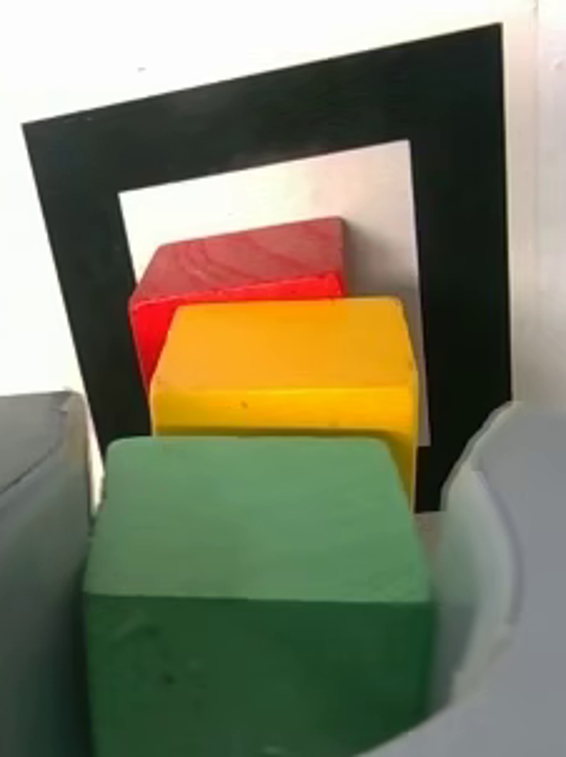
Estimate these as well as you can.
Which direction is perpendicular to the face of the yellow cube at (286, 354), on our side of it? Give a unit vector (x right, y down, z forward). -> [-0.04, -0.90, -0.42]
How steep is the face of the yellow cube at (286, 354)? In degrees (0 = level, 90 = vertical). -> 88°
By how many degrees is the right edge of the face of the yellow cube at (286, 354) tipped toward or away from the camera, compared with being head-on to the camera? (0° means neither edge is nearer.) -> toward the camera by 6°
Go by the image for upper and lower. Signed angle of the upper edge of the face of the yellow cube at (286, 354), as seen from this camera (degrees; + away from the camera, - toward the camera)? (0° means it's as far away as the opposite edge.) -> 66
